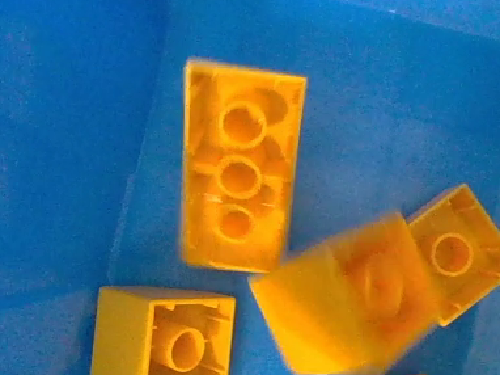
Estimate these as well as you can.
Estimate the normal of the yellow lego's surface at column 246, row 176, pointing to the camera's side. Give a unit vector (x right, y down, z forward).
[-0.06, -0.10, -0.99]

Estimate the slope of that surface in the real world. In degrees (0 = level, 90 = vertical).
1 degree.

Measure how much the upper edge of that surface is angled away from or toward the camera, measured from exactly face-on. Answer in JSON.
{"direction": "away", "degrees": 7}

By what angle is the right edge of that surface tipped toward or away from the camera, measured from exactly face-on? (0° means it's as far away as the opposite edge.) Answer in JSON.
{"direction": "toward", "degrees": 4}

